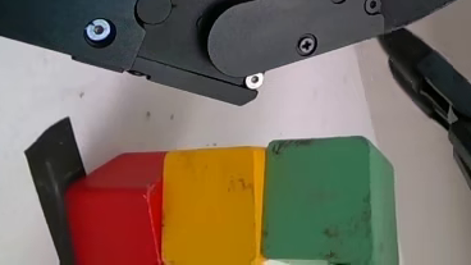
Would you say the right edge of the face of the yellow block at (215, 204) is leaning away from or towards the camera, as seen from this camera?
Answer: towards the camera
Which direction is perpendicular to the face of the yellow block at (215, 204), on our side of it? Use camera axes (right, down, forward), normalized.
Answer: x=-0.41, y=0.05, z=-0.91
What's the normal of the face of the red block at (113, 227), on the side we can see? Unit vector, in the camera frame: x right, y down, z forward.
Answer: x=-0.34, y=0.35, z=-0.87
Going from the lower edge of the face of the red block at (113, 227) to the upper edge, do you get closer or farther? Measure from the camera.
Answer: closer
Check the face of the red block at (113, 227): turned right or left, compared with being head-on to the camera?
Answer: left
